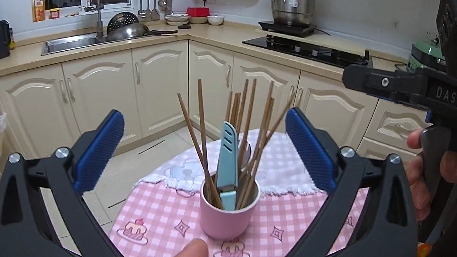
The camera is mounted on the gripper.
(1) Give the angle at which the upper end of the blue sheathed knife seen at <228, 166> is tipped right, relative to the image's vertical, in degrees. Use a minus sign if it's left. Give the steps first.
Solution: Ends: upper <230, 121>; lower <226, 211>
Result: 2
